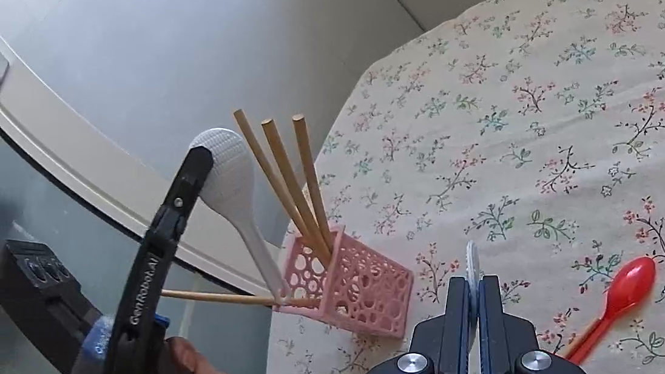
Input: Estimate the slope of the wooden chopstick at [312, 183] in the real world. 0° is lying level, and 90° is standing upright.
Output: 52 degrees
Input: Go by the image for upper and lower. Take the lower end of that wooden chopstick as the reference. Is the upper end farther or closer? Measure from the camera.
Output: closer
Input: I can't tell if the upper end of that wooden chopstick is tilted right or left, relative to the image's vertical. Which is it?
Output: left
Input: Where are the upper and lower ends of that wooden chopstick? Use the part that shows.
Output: [297, 114] and [330, 250]
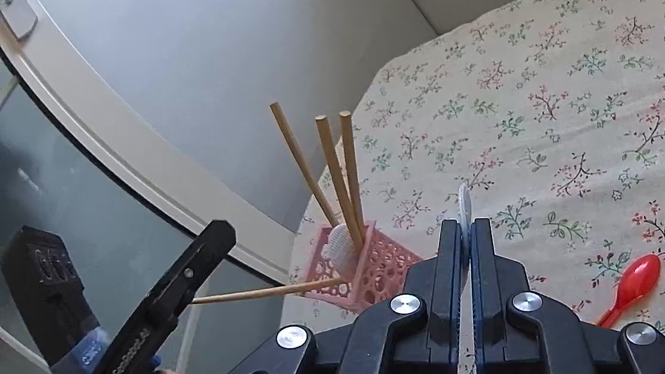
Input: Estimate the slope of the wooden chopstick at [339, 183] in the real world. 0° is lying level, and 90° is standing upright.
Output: 58 degrees
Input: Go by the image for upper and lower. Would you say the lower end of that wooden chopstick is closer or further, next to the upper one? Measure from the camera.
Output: further
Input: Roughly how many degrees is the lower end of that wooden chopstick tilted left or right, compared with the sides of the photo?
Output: 17 degrees right
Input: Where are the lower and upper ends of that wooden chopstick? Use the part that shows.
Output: [361, 250] and [320, 115]
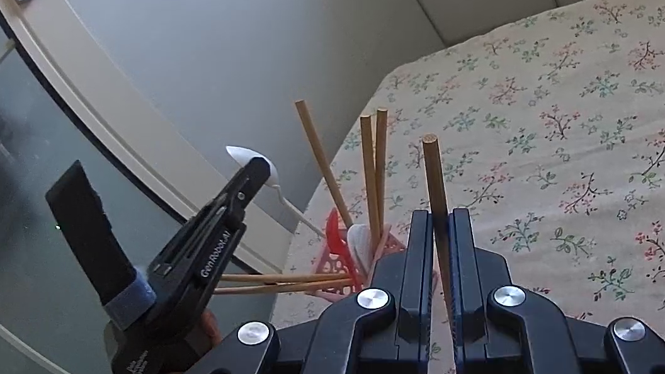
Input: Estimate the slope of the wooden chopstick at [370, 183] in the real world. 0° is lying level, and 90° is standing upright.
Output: 54 degrees
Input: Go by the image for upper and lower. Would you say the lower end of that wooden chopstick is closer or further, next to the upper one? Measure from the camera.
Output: further
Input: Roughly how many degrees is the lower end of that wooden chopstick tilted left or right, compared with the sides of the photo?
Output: 5 degrees right
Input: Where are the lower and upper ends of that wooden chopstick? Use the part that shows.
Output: [377, 250] and [365, 115]
